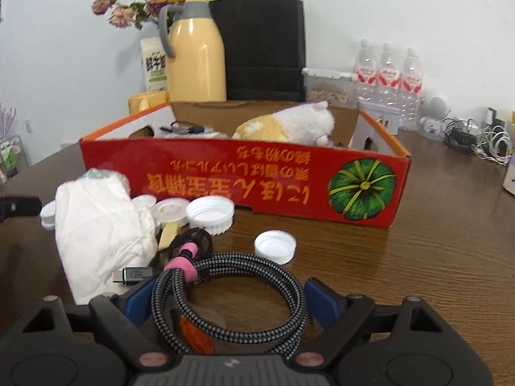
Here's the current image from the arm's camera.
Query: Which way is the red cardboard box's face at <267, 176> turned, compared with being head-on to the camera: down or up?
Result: down
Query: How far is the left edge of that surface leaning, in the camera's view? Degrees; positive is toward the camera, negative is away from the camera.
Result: -9
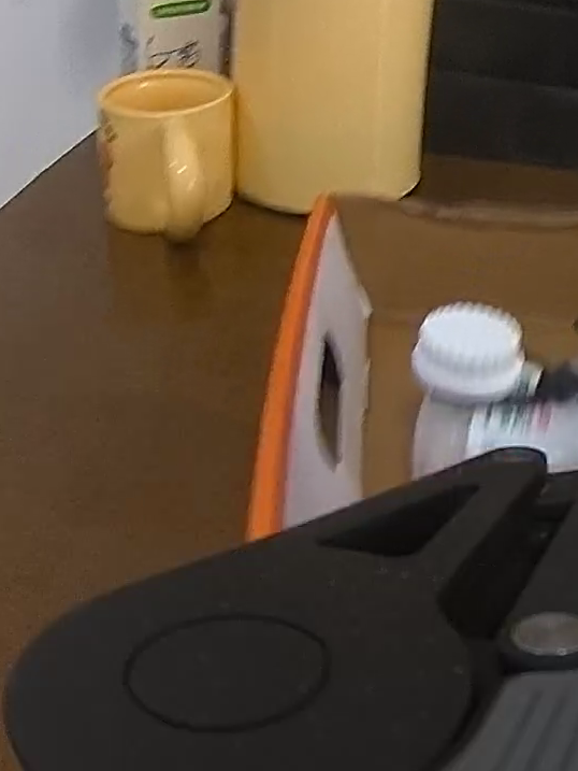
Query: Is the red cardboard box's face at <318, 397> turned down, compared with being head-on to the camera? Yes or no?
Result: no
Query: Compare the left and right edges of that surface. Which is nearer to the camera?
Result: left
